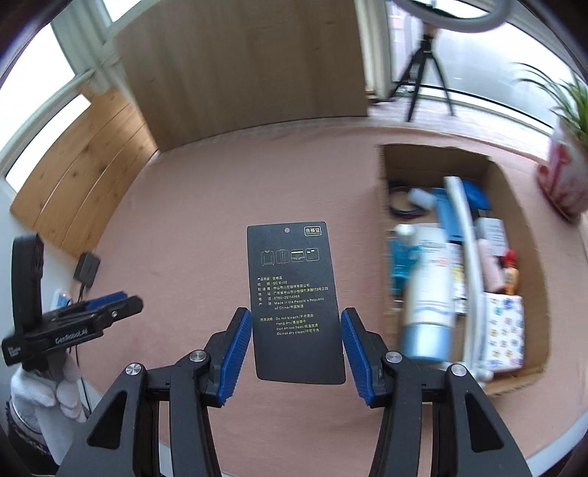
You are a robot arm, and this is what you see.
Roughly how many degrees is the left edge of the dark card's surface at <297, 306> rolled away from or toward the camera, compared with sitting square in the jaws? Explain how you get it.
Normal (right, down, forward): [-0.02, -0.33, -0.95]
Line between the fingertips: [1.00, 0.00, 0.00]
Result: 1° away

